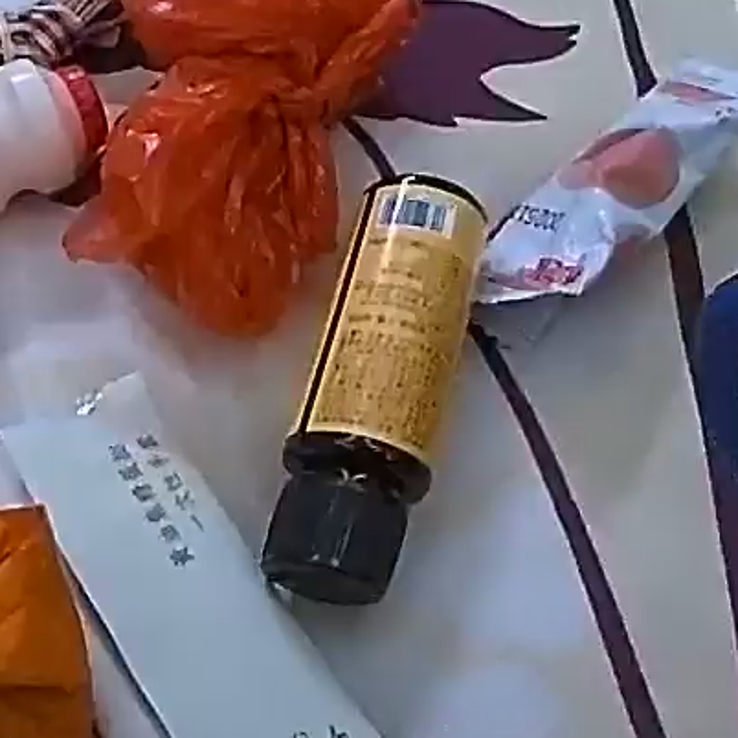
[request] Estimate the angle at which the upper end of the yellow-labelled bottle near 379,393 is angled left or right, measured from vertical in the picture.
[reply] 15 degrees right
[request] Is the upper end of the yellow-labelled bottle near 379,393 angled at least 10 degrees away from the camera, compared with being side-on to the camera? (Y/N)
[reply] Y
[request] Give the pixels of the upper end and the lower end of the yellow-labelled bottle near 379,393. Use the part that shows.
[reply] 433,178 and 319,604
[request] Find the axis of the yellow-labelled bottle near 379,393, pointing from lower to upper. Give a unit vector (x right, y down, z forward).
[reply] x=0.23, y=-0.89, z=0.39
